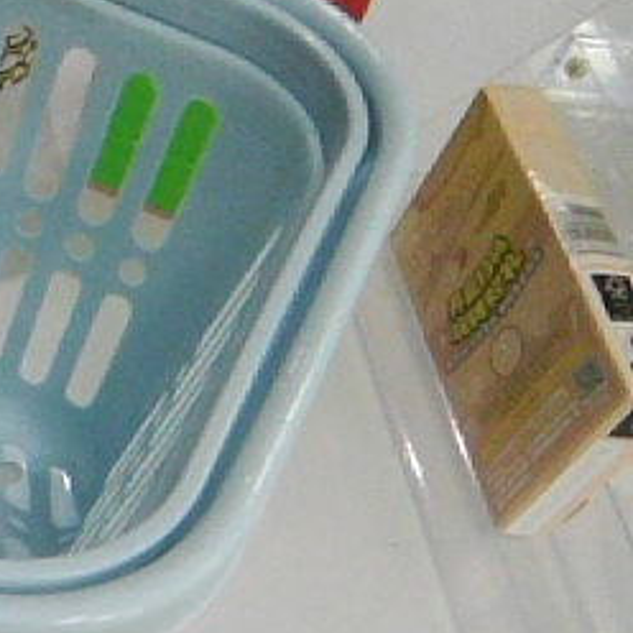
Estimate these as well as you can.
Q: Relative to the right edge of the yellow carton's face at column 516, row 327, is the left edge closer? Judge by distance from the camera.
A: No
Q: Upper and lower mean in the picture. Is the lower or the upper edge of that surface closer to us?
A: Lower
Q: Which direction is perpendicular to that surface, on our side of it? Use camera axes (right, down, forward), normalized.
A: x=-0.89, y=-0.08, z=-0.44
